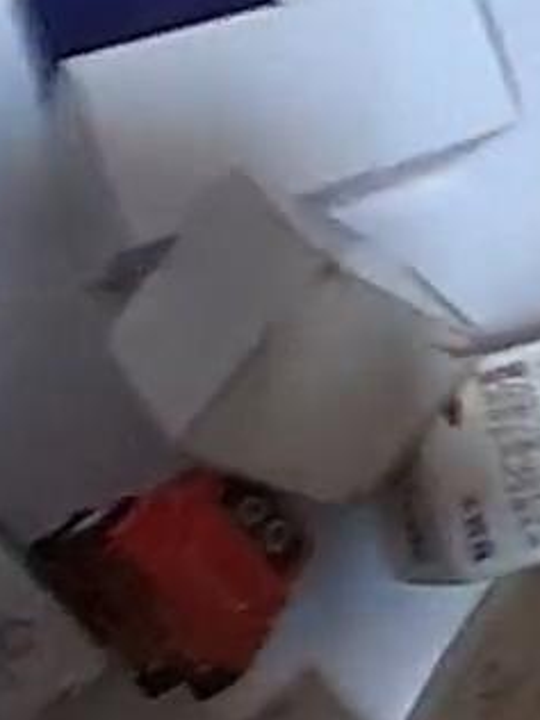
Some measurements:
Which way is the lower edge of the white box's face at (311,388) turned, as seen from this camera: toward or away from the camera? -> away from the camera
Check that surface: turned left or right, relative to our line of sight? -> right
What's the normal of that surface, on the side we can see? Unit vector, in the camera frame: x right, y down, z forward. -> (0.39, 0.53, -0.75)
